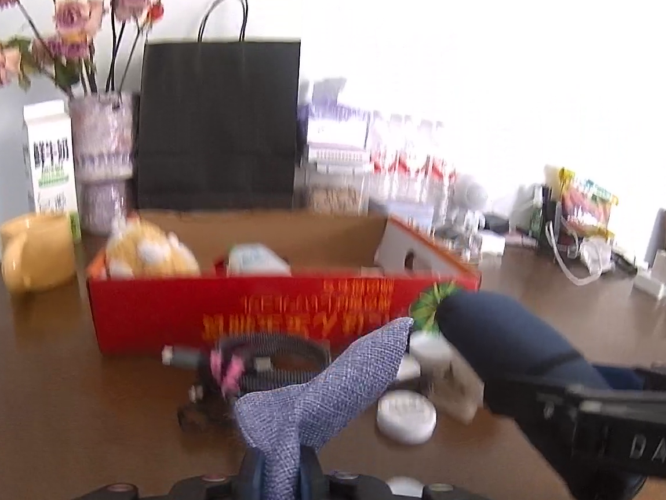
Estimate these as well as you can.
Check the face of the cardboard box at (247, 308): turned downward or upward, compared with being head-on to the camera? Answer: down
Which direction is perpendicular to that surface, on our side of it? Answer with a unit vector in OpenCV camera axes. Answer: [0.25, 0.35, -0.90]
